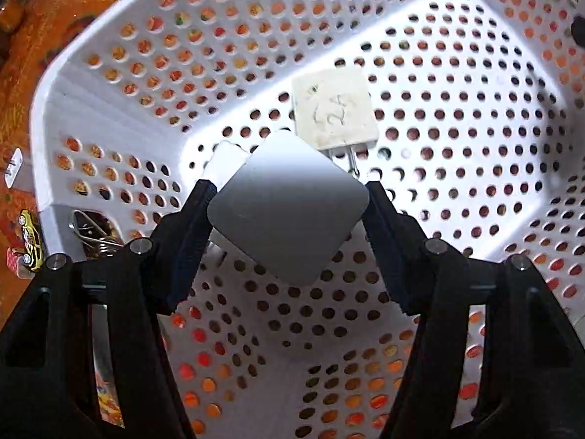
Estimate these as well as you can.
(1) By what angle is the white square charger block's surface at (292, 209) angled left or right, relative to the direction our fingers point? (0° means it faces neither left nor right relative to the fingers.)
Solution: 1° right
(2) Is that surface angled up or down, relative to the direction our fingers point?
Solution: Up
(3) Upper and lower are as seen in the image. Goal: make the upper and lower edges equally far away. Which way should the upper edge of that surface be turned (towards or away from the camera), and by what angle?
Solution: Turn it 3° towards the camera
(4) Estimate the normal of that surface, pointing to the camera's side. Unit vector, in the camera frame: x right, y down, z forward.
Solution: x=0.04, y=-0.02, z=-1.00
